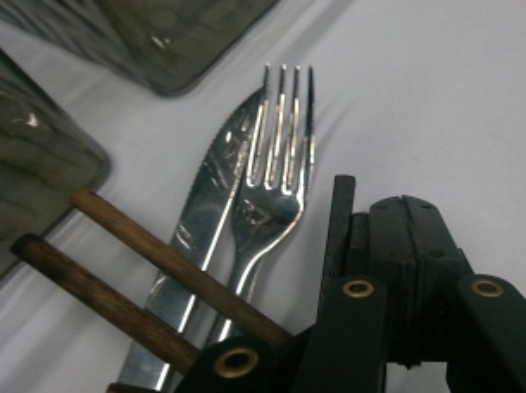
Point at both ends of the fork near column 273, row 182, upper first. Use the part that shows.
column 306, row 66 and column 240, row 299
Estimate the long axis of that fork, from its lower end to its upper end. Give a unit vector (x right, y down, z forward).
[0.24, -0.85, 0.46]
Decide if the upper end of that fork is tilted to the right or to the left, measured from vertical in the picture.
to the right
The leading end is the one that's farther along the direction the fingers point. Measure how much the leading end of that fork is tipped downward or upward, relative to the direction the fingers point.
upward by 43°
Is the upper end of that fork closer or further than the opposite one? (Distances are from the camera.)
further
